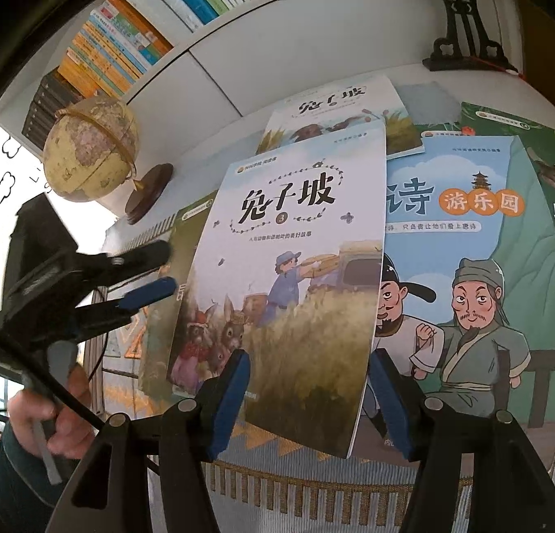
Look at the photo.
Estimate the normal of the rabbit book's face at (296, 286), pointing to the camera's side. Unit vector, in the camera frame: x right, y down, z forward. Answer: [-0.53, -0.40, -0.75]
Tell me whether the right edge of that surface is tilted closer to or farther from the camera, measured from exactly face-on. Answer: closer
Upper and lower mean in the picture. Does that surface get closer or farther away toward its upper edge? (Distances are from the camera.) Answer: farther away
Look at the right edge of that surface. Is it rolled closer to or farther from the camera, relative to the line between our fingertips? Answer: closer
